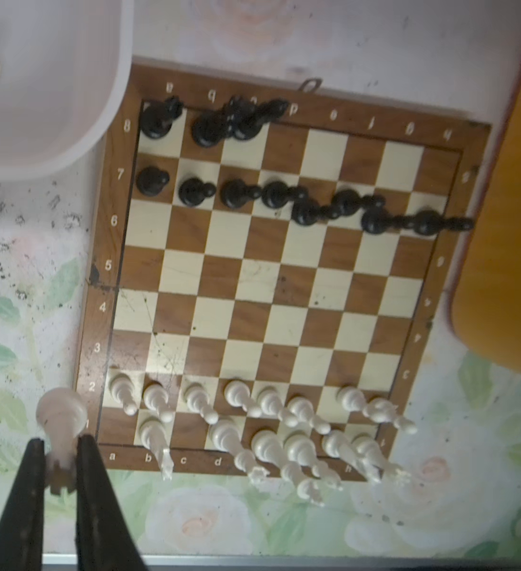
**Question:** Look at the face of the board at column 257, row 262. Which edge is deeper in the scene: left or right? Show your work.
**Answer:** Normal (right, down, forward): [0.57, 0.20, -0.79]
Result: Right

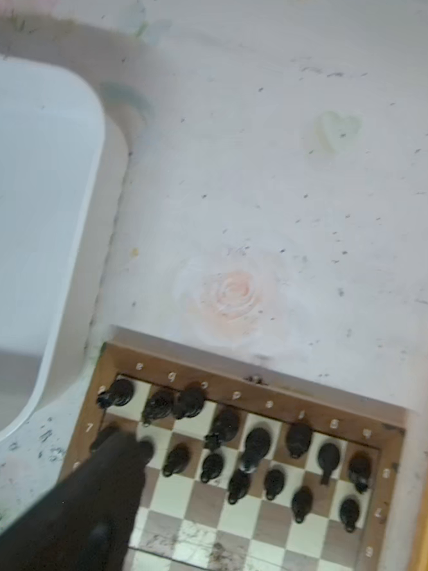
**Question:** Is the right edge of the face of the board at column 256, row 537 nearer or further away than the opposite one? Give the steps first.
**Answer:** Normal (right, down, forward): [-0.27, -0.01, -0.96]
Result: Nearer

